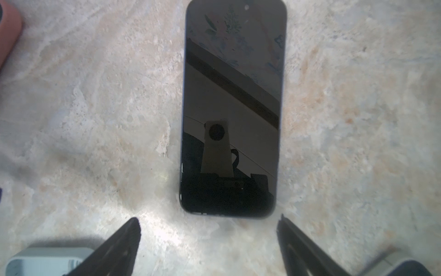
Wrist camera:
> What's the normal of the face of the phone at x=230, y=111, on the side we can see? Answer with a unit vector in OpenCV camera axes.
[0.02, 0.04, -1.00]
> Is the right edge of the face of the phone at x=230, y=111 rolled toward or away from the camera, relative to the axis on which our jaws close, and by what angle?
4 degrees toward.
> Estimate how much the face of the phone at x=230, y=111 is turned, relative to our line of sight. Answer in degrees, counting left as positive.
-5
